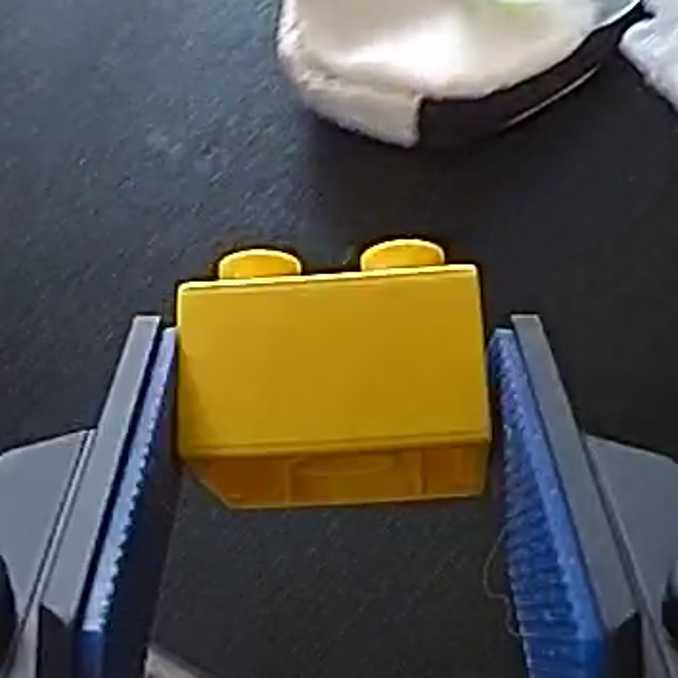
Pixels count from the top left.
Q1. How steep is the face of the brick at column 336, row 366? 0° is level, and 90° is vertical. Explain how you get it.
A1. Normal (right, down, forward): x=-0.11, y=-0.18, z=-0.98
Up: x=-0.10, y=-0.42, z=-0.90
Result: 14°

